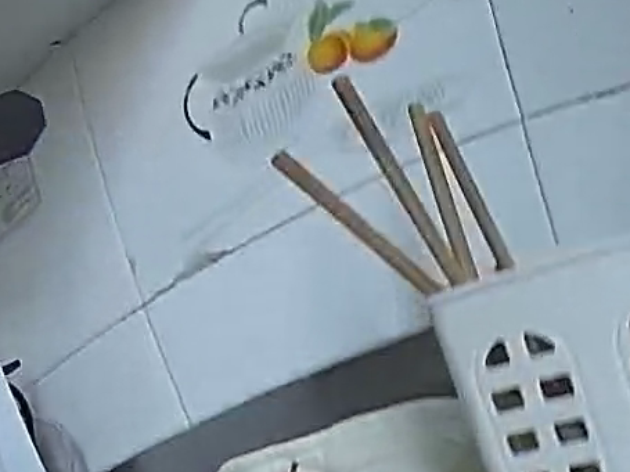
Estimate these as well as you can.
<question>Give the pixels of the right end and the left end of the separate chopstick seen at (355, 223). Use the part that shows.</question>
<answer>(437, 294) and (274, 154)</answer>
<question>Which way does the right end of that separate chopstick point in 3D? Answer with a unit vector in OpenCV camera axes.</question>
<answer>x=0.76, y=0.65, z=0.06</answer>
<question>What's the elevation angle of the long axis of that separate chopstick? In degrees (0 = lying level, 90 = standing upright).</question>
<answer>61 deg</answer>
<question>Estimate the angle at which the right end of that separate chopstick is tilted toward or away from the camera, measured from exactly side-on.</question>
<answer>away by 5 deg</answer>
